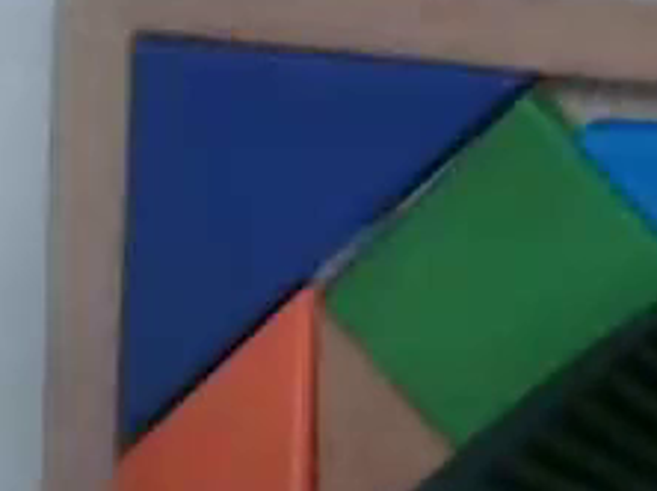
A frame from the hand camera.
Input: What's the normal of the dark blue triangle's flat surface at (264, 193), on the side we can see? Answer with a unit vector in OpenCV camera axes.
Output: x=-0.45, y=0.21, z=-0.87
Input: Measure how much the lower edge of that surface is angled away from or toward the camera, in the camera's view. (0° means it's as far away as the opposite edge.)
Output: 11 degrees away
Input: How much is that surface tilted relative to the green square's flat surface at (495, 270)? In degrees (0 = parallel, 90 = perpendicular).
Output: 0 degrees
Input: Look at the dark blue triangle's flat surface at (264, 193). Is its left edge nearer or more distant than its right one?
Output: More distant
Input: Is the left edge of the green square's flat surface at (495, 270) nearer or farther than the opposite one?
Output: Farther
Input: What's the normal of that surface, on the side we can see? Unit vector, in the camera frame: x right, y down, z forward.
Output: x=-0.45, y=0.21, z=-0.87
